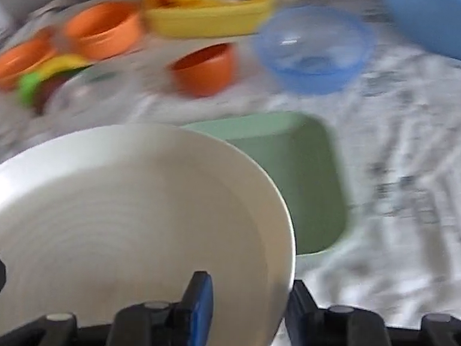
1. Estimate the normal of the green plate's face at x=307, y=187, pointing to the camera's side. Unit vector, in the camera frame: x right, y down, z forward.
[-0.23, -0.64, -0.73]
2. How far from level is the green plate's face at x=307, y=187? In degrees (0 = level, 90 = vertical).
4°
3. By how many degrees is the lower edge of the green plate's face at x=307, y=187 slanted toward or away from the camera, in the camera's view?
toward by 38°
